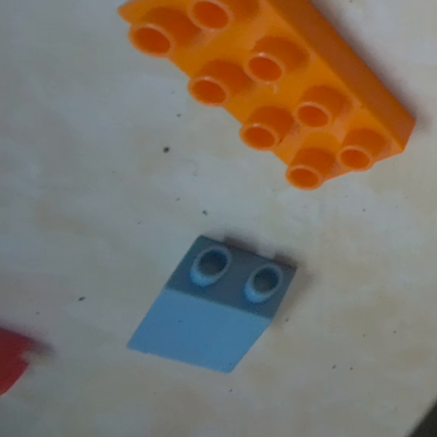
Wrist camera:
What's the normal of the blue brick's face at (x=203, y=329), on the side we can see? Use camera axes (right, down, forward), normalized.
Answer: x=-0.40, y=0.77, z=-0.50
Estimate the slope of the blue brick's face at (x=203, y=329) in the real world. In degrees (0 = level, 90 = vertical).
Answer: 1 degree
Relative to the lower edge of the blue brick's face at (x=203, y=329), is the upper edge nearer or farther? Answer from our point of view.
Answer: nearer
